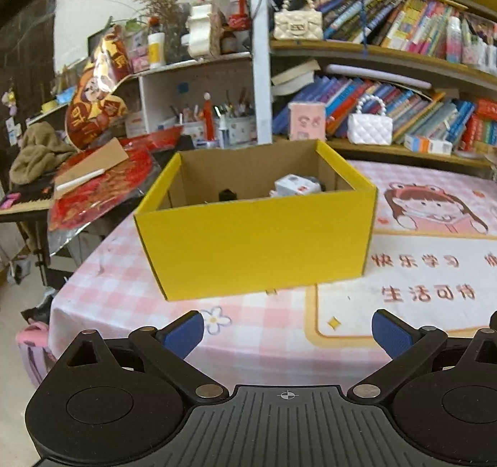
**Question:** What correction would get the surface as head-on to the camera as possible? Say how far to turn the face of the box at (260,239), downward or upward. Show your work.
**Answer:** Normal (right, down, forward): (0.05, 0.55, -0.83)
Result: turn it up by 35 degrees

